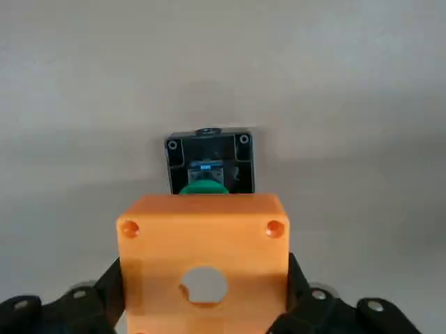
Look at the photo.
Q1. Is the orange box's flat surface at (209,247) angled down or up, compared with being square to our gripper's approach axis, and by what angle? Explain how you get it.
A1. Normal (right, down, forward): (-0.03, 0.14, -0.99)
Fingers: (0.02, -0.11, 0.99)
Result: down by 2 degrees

